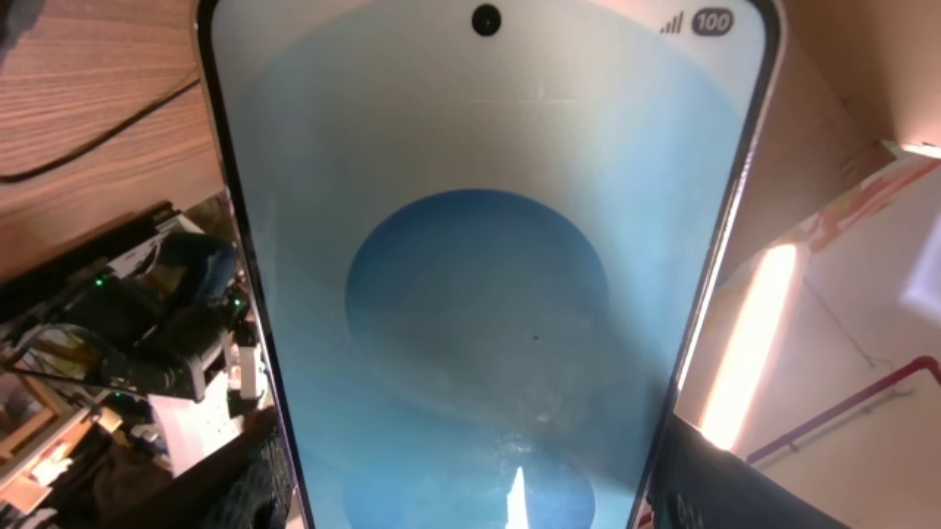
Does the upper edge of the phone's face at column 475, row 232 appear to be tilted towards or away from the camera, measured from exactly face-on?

Towards the camera

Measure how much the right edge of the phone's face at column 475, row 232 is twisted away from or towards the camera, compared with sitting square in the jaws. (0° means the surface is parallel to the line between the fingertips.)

0°

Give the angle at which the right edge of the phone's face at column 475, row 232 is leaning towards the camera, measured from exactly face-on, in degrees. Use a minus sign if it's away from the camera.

0

